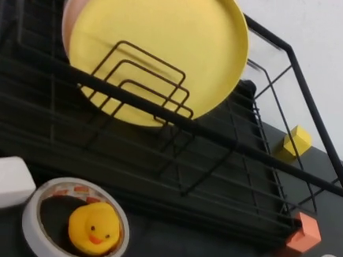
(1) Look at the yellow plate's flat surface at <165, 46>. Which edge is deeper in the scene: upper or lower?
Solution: the lower edge
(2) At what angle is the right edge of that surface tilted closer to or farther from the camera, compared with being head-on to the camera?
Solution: farther from the camera by 7°
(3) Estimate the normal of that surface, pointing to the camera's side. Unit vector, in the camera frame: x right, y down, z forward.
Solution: x=0.13, y=0.59, z=-0.80
